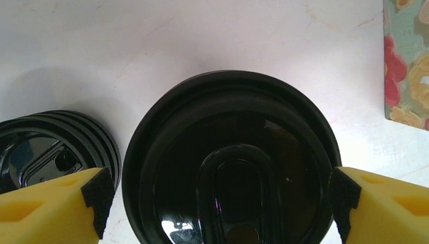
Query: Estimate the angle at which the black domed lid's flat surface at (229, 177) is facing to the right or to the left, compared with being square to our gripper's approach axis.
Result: 0 degrees
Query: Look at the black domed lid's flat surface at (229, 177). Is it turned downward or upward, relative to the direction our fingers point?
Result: Up
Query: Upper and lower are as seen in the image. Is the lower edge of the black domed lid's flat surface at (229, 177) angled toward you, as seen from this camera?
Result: No
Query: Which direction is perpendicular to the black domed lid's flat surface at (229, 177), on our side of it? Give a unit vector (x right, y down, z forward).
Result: x=-0.02, y=0.22, z=-0.98
